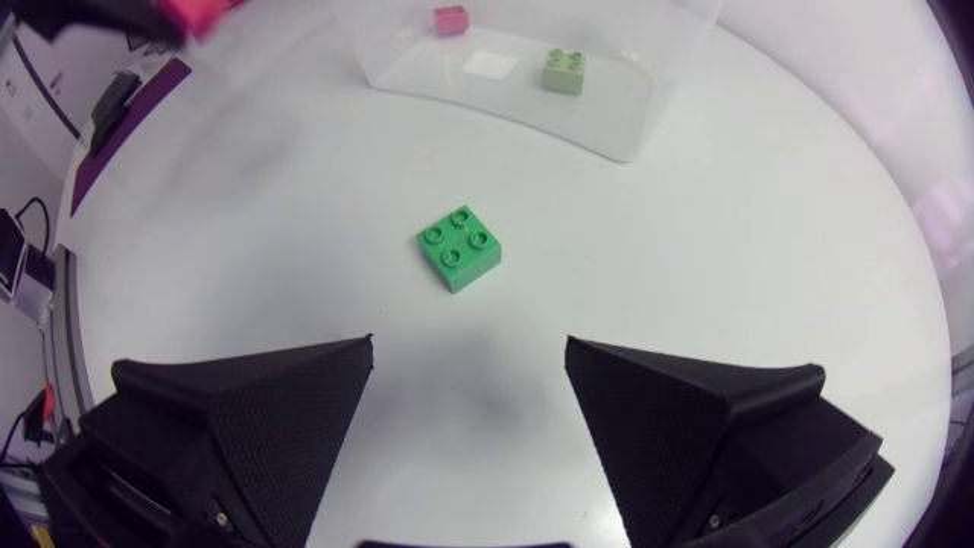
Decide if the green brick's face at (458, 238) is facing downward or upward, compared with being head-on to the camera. Up.
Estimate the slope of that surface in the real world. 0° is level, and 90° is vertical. 1 deg.
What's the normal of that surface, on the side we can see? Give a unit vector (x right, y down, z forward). (-0.04, -0.39, -0.92)
